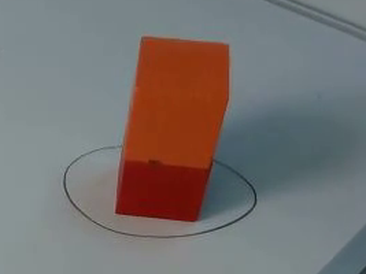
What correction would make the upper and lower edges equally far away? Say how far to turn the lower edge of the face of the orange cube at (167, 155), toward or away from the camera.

turn it toward the camera by 41 degrees

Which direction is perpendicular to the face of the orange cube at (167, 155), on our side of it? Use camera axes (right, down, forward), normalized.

(-0.04, 0.64, -0.76)

